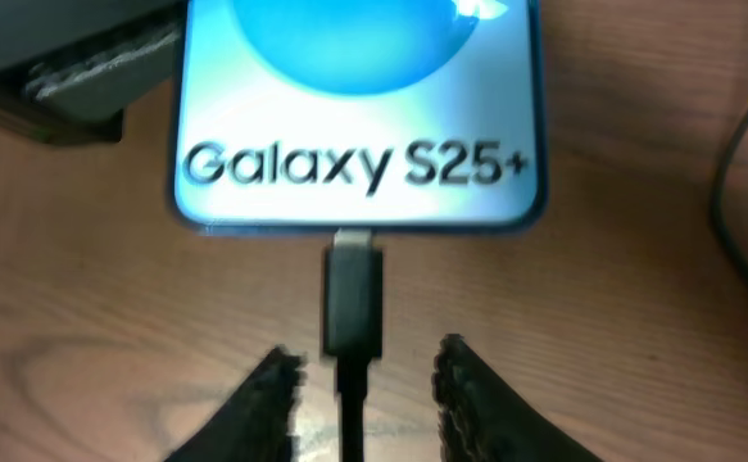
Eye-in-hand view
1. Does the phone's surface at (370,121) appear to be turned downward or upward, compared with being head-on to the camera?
Upward
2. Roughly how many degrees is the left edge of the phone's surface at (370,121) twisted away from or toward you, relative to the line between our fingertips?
4° away from me
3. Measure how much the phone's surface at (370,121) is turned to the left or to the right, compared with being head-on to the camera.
3° to the left
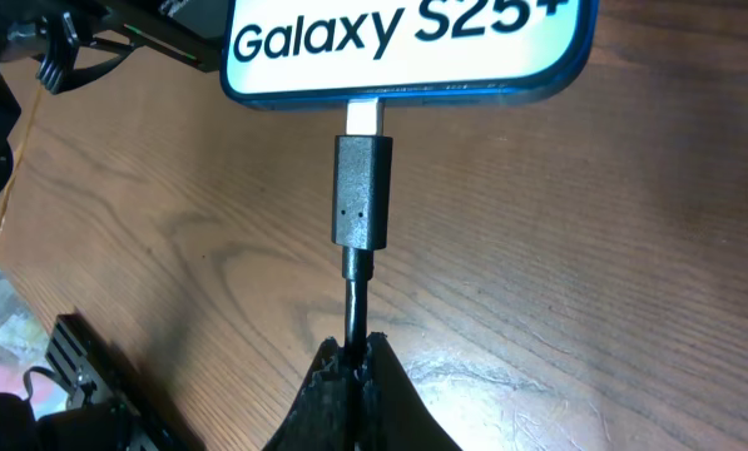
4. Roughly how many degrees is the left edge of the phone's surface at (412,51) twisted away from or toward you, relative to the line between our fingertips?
21° away from me
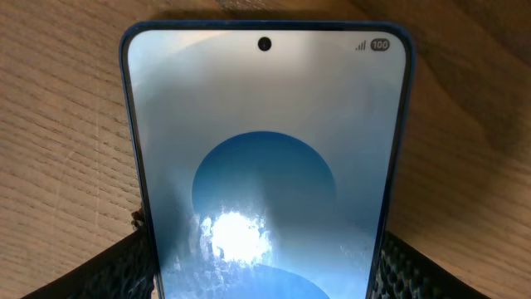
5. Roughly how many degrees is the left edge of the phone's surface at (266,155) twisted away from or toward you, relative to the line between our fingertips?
1° away from me
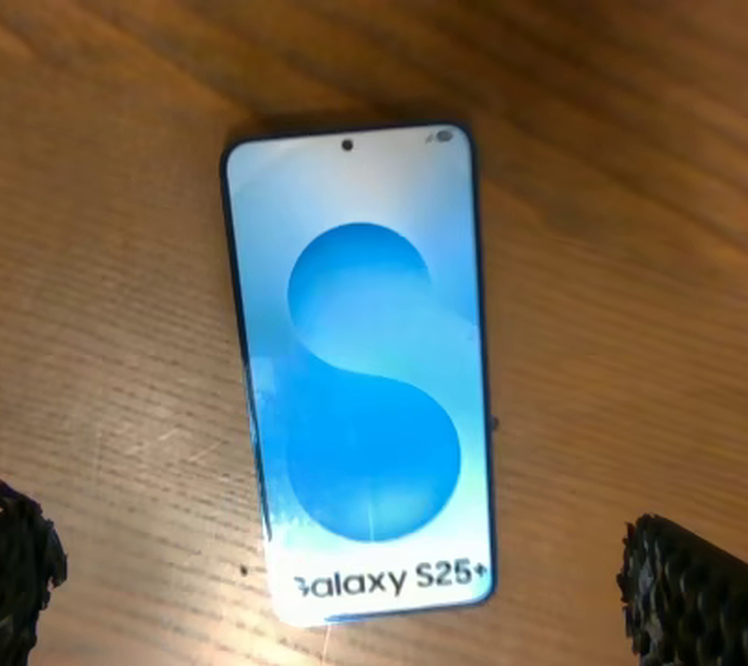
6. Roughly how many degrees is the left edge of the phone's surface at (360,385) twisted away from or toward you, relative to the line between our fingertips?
4° toward me
